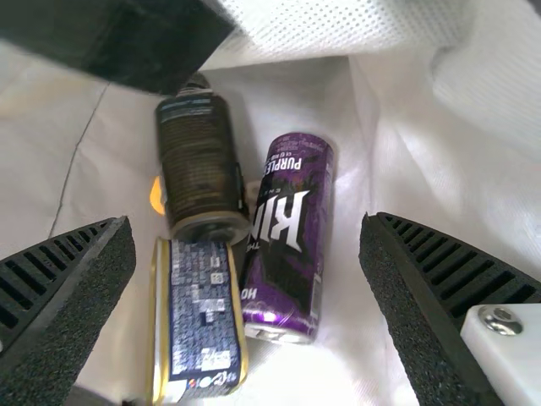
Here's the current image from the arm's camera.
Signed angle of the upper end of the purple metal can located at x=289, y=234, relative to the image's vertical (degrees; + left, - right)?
-6

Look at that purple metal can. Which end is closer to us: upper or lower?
the lower end

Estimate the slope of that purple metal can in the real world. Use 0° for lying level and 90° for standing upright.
1°

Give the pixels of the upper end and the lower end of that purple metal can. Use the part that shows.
x=299, y=132 and x=277, y=341

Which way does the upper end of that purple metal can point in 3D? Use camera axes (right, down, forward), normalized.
x=0.12, y=-0.88, z=0.46

